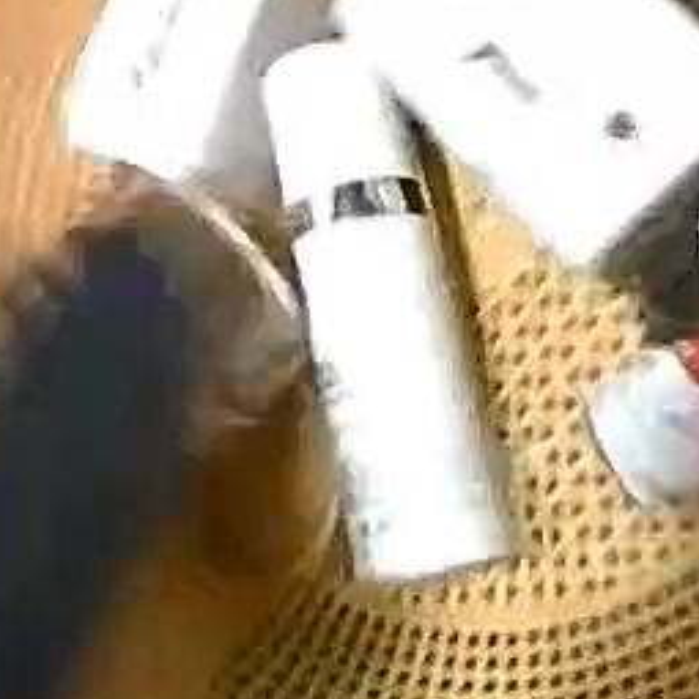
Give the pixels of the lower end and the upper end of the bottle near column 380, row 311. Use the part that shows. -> column 448, row 576 and column 319, row 44
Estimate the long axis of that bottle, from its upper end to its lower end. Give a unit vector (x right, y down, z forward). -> [0.21, 0.94, -0.27]
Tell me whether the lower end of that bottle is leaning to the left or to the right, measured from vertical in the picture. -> Right
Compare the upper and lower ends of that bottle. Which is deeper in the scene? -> Upper
